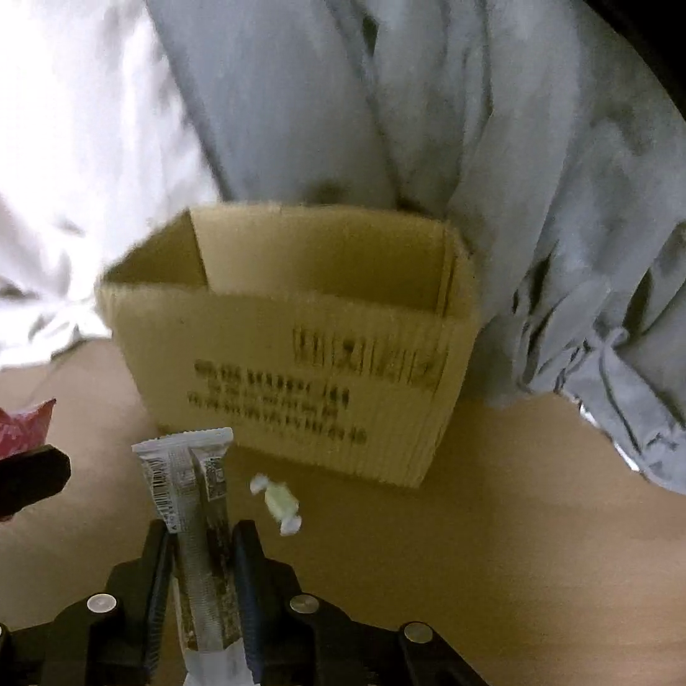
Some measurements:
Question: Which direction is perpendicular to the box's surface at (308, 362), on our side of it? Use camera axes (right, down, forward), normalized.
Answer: x=-0.19, y=0.61, z=-0.77

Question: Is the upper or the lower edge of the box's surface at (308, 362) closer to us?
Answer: upper

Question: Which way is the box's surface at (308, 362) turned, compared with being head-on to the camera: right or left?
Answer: left

